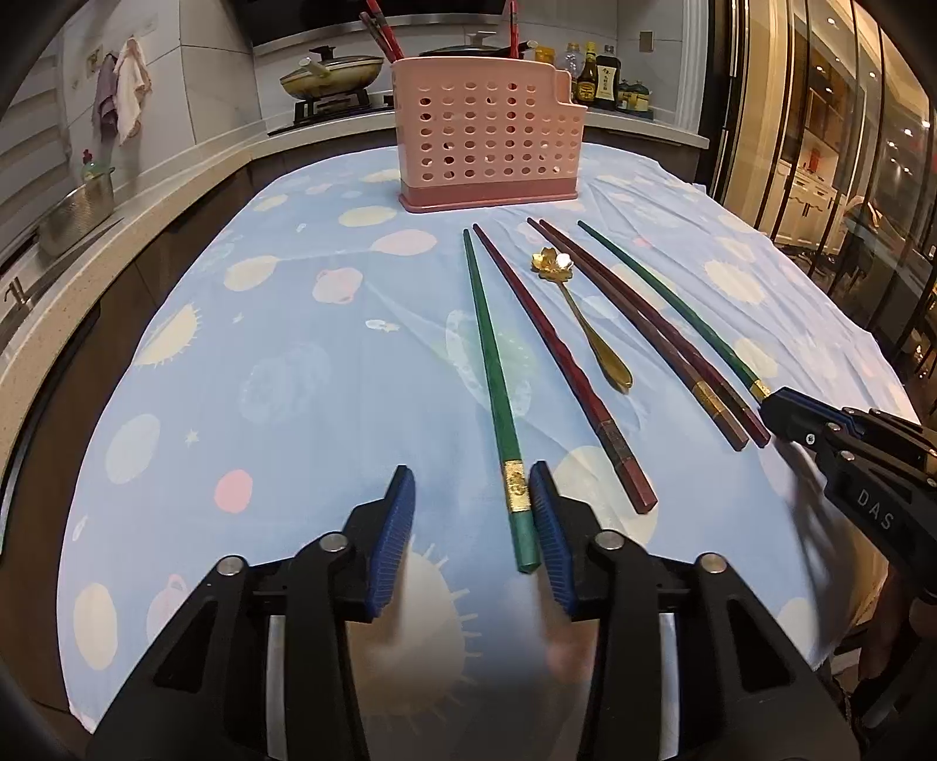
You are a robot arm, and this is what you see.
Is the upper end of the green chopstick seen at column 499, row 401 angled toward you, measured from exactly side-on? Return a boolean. false
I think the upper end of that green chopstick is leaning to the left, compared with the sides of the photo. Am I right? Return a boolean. true
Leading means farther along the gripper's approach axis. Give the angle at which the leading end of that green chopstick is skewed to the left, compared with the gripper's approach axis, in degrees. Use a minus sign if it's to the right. 6
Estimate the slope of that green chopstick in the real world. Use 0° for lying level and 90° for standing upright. 1 degree
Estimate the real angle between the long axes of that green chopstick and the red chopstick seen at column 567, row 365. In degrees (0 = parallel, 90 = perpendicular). 10 degrees
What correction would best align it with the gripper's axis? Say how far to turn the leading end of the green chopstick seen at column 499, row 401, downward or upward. turn it down by 31 degrees
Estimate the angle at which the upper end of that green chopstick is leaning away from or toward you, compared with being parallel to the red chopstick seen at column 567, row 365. away by 4 degrees
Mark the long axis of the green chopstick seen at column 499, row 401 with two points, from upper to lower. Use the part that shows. column 464, row 229 and column 530, row 572
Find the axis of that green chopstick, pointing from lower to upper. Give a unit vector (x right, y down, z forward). x=-0.09, y=-0.72, z=0.69
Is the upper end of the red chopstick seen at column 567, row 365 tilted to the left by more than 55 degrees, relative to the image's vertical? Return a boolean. false
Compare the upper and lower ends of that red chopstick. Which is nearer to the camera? lower
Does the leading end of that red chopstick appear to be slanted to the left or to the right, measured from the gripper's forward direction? left
